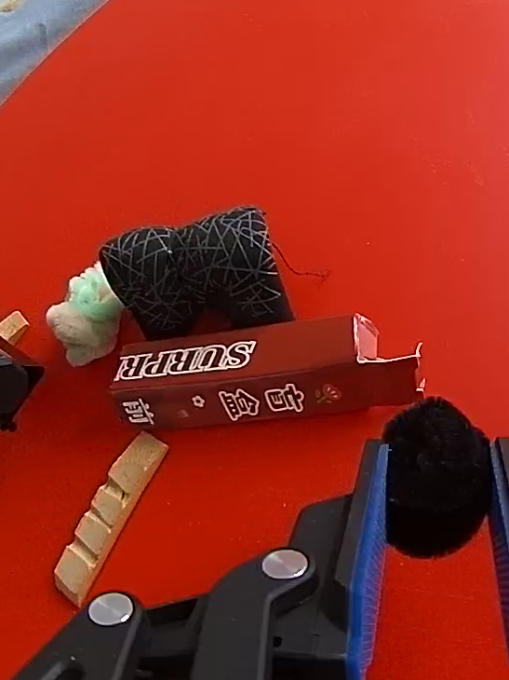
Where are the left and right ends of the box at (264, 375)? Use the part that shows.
(109, 391) and (419, 356)
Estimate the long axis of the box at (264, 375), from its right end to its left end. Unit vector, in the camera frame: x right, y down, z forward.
[-0.94, 0.12, 0.32]
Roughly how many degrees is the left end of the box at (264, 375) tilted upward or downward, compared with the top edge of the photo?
downward by 7 degrees
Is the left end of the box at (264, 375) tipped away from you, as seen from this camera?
yes
